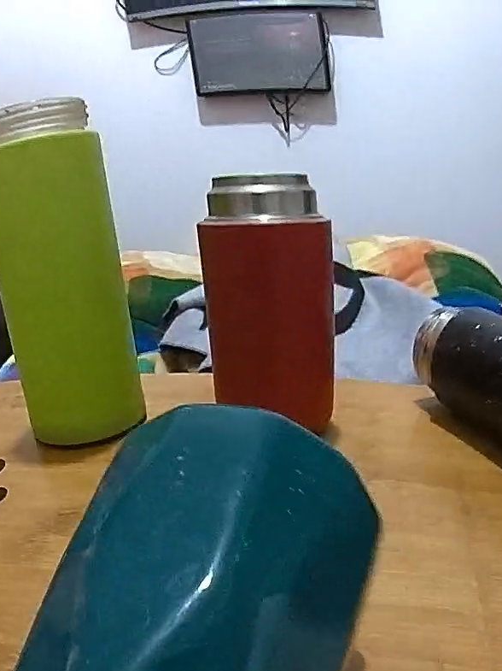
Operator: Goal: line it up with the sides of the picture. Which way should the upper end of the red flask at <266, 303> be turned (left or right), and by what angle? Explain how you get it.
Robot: Ends: upper <250, 174>; lower <276, 434>
Result: Turn it 6° right
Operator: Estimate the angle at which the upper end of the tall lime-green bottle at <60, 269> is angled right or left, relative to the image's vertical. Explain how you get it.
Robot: Ends: upper <30, 101>; lower <94, 441>
Result: 11° left
